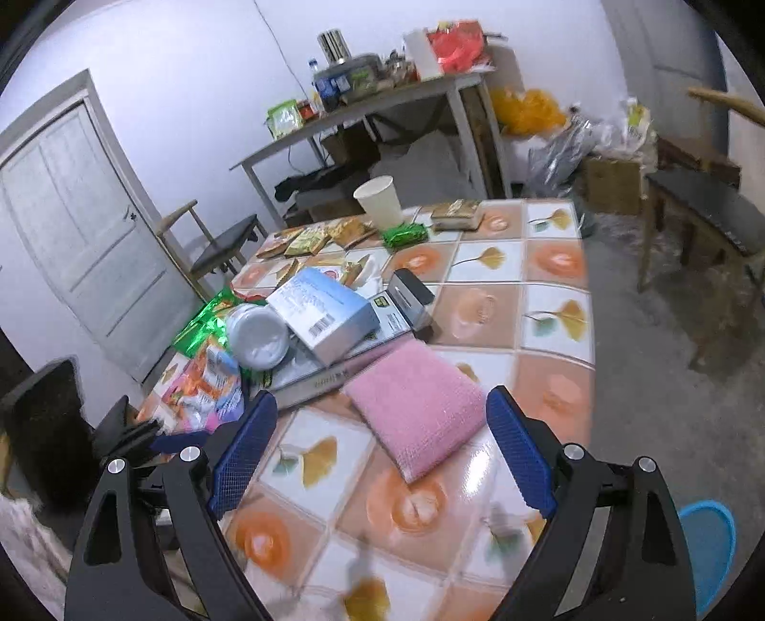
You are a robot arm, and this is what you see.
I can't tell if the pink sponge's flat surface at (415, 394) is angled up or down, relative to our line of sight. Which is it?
up
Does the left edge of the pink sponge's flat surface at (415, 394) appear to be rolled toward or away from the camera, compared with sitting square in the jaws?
away
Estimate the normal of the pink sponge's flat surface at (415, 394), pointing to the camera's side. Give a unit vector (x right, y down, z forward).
(-0.33, -0.73, -0.60)
